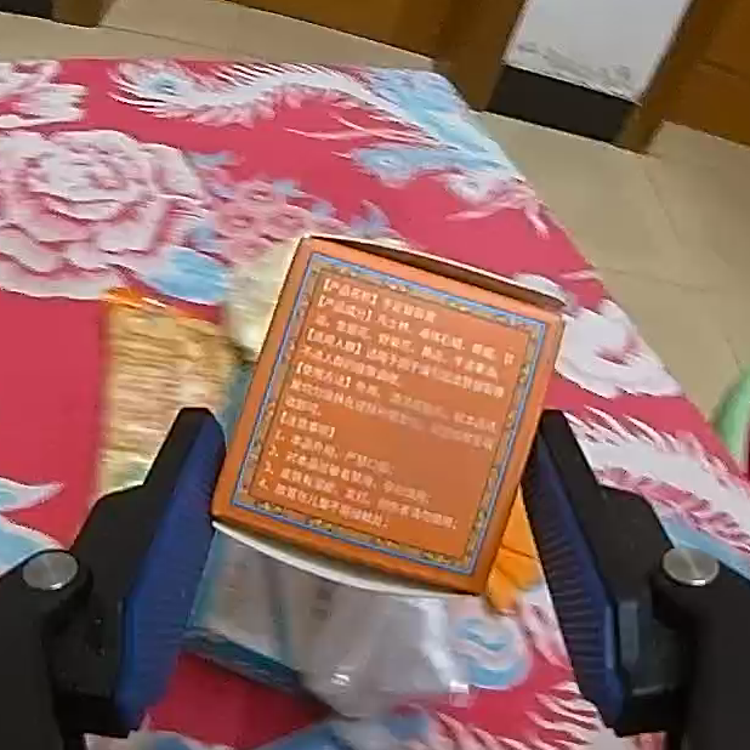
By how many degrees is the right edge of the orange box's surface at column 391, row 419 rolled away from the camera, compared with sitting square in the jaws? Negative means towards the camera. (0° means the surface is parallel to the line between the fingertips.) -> 1
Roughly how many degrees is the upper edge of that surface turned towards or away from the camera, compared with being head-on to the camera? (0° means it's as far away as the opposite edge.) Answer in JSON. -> {"direction": "away", "degrees": 3}
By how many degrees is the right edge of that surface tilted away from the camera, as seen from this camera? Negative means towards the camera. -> 3
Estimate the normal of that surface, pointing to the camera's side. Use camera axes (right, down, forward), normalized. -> x=0.03, y=-0.12, z=-0.99
